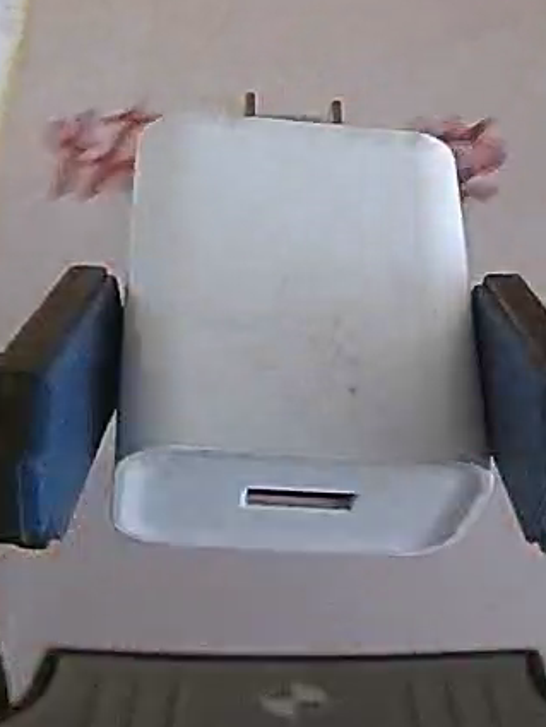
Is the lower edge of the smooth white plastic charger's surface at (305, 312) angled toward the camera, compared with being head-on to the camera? yes
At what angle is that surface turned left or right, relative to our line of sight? 6° right
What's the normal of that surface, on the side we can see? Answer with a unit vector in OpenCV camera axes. [0.07, -0.47, -0.88]
